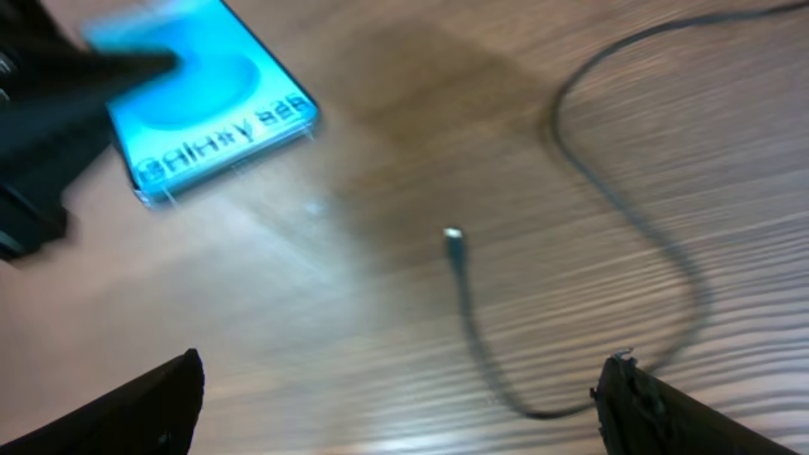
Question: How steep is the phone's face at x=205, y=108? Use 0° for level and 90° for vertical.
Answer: 36 deg

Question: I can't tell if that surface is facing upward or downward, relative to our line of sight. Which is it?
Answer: up

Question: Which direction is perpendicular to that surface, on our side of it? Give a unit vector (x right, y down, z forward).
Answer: x=-0.07, y=-0.52, z=-0.85

